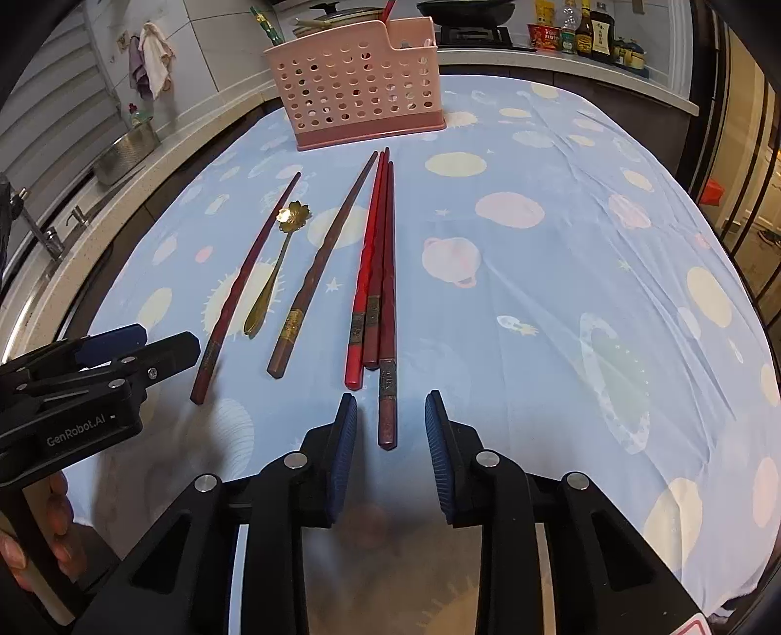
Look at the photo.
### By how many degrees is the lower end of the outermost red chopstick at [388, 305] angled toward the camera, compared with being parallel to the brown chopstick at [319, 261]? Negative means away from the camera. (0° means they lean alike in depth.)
2

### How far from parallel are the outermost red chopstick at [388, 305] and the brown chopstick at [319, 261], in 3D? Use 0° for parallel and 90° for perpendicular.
10°

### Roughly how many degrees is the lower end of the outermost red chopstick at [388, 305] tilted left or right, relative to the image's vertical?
Left by 1°

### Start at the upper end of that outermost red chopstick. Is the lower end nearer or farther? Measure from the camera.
Nearer

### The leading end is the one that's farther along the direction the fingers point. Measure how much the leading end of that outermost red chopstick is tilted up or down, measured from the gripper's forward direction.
Up by 42°

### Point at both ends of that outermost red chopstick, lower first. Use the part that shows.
[386, 450] and [390, 162]

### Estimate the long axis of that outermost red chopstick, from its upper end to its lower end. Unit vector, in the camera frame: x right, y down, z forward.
(-0.01, 0.81, -0.58)

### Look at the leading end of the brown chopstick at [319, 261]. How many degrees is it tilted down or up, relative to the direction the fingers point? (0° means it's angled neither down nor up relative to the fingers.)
Up by 43°

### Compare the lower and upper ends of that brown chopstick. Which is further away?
The upper end

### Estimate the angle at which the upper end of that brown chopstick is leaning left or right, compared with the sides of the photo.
Right by 25°

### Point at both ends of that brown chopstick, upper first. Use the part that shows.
[376, 151] and [272, 377]

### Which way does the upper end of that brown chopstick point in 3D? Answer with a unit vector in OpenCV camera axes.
(0.18, -0.81, 0.55)

